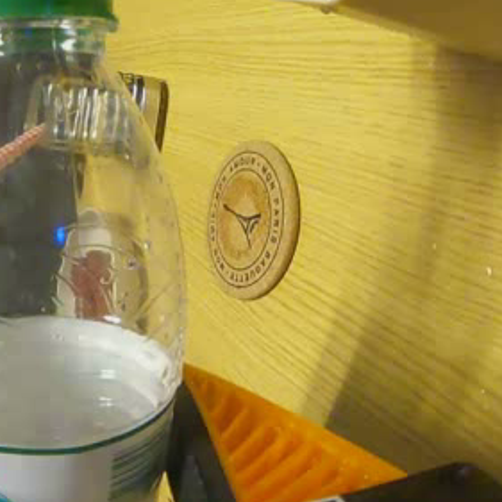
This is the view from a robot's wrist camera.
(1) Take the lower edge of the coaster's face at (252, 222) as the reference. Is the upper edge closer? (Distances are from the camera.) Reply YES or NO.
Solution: NO
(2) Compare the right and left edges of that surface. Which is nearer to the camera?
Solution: right
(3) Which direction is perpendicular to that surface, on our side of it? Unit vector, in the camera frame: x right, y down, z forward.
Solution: [-0.87, -0.09, -0.49]
